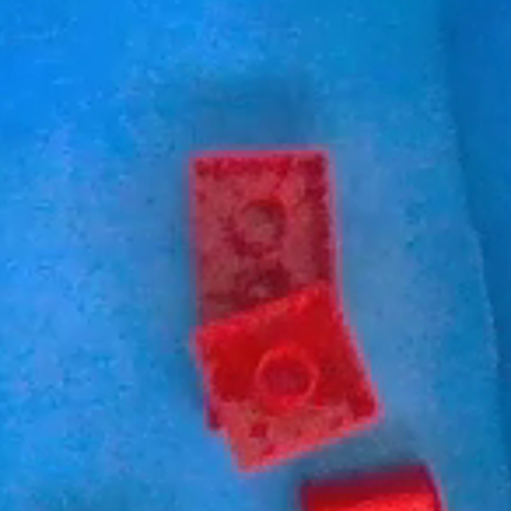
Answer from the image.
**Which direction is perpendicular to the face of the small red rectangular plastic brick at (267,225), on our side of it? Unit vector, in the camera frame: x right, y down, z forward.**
(0.07, -0.15, -0.99)

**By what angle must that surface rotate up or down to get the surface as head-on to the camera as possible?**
Turn it down by 10 deg

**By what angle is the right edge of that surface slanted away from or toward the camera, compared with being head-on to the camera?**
Away from the camera by 5 deg

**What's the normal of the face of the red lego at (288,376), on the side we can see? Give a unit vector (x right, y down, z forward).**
(-0.12, -0.06, -0.99)

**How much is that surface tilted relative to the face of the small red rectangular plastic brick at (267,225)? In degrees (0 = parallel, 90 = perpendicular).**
12 deg

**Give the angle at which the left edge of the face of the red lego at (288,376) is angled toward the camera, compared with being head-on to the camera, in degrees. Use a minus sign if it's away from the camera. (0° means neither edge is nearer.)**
-5

